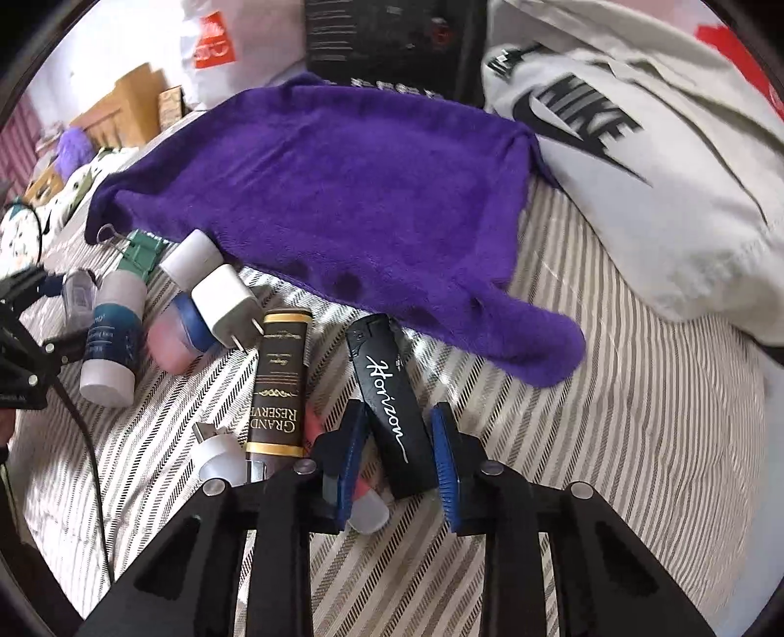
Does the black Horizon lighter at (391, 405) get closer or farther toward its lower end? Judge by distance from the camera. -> closer
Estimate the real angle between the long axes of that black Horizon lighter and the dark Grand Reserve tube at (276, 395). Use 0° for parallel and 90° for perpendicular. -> 14 degrees
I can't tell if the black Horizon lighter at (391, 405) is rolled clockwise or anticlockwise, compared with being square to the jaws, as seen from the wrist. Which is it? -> anticlockwise
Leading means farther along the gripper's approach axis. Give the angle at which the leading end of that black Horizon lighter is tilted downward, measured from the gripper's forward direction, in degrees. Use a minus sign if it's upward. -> -49
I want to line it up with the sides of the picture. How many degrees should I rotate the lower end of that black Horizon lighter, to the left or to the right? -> turn it 16 degrees left
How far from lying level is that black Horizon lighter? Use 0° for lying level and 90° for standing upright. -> 1 degree
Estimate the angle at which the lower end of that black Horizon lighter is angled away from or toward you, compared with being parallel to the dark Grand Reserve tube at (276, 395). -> 2 degrees away
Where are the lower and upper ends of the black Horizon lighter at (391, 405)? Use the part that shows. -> (418, 494) and (366, 316)
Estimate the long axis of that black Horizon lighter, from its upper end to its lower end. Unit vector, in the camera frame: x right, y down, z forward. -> (0.27, 0.84, -0.47)
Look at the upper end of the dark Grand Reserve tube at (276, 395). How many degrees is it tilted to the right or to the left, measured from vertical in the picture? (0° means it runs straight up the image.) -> 6 degrees right
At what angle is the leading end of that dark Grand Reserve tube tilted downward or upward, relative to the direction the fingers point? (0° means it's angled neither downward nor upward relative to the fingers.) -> 47 degrees up
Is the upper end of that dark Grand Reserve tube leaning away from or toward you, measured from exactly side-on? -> away
